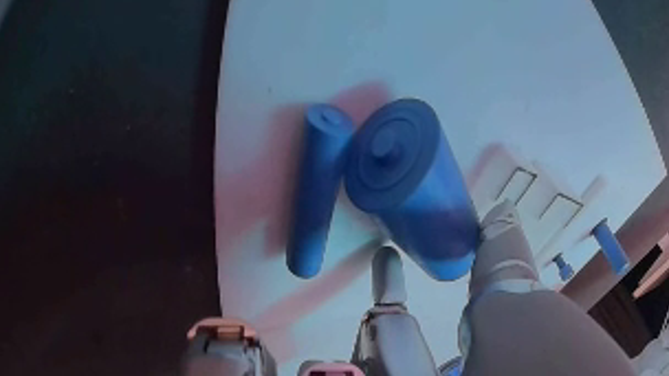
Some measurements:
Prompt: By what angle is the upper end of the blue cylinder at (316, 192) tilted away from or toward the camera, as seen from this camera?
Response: 37° toward

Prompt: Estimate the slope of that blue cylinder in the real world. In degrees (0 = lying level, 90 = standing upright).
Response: 0°

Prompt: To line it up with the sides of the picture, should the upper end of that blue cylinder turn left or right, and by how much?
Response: Turn it 12° left

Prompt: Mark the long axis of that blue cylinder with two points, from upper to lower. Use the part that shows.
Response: (336, 108) and (300, 276)

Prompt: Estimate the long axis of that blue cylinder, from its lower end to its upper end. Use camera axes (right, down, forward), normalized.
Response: [0.25, -0.79, -0.56]

